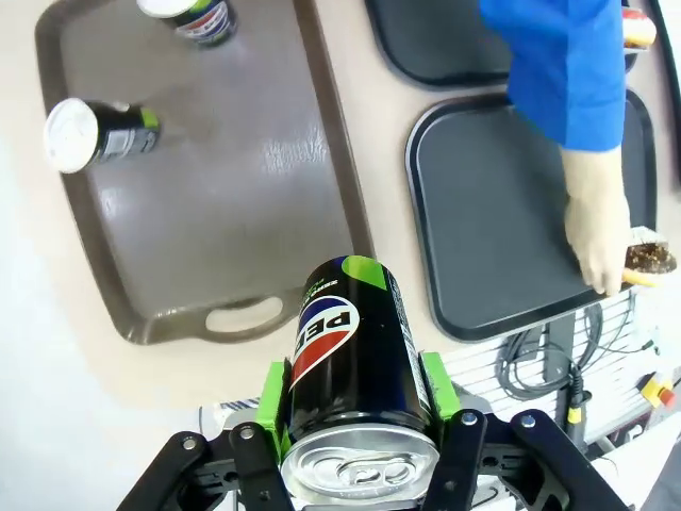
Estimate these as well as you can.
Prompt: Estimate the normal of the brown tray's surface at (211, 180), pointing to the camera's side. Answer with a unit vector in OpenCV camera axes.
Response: (0.08, 0.30, -0.95)

